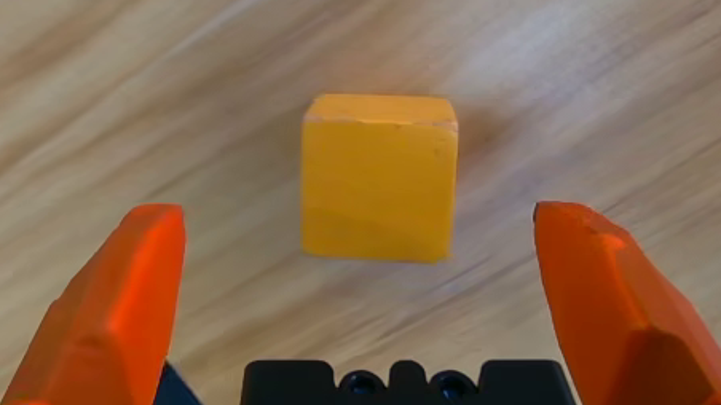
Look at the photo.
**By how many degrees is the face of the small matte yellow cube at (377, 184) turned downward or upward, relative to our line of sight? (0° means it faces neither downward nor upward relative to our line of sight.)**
16 degrees downward

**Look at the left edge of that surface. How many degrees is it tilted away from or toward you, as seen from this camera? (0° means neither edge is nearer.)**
3 degrees away from me

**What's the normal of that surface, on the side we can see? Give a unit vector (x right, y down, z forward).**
x=-0.08, y=0.31, z=-0.95

